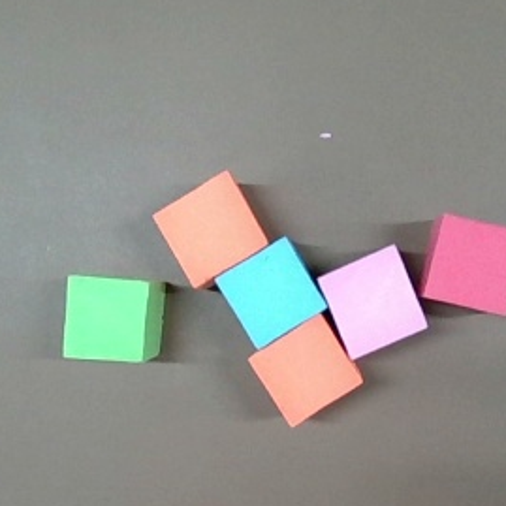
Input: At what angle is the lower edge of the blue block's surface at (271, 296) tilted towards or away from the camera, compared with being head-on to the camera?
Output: 0 degrees.
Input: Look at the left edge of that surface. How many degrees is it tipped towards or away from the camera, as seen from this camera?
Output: 4 degrees away.
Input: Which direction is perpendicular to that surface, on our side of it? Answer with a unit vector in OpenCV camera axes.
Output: x=-0.09, y=-0.05, z=-0.99
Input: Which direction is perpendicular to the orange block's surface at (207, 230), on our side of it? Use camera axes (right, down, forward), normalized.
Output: x=-0.09, y=-0.05, z=-0.99
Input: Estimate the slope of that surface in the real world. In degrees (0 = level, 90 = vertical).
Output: 0 degrees.
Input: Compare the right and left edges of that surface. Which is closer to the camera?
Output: Right.
